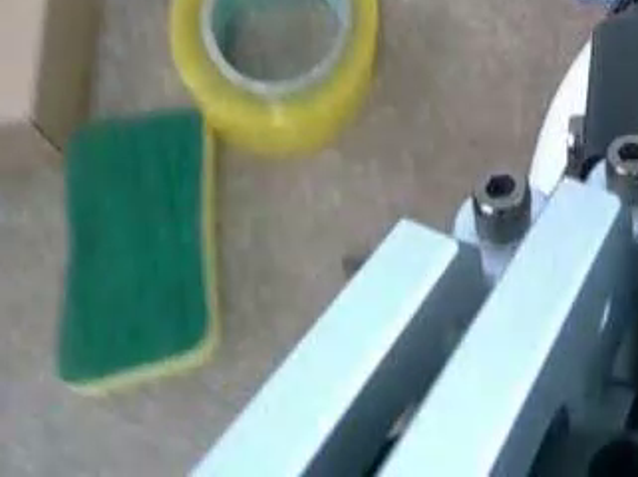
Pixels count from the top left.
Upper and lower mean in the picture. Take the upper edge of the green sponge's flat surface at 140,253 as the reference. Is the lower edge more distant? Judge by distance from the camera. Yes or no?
no
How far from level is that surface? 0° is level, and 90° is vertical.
87 degrees
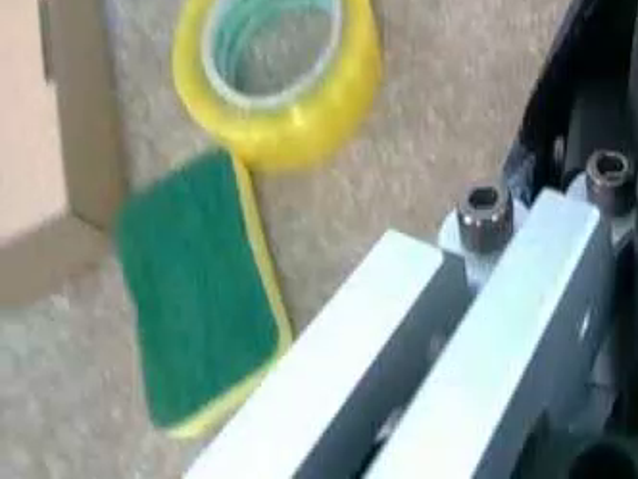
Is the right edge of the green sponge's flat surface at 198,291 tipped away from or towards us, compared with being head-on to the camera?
towards
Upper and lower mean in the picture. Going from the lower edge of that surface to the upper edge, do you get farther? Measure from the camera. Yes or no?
yes
